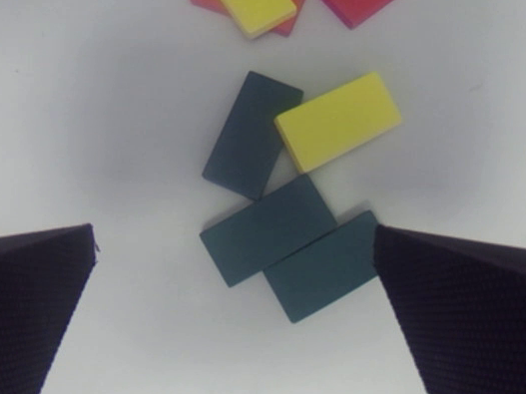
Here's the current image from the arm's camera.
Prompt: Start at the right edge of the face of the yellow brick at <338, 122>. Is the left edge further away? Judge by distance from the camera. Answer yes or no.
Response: no

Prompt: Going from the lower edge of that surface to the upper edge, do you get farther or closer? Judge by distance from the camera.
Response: farther

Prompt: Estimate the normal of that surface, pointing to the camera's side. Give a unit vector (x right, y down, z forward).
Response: x=0.13, y=-0.09, z=-0.99

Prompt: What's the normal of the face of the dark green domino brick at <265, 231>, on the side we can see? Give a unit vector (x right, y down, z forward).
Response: x=0.02, y=-0.10, z=-1.00

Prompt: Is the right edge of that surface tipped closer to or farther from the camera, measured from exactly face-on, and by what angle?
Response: farther from the camera by 2°

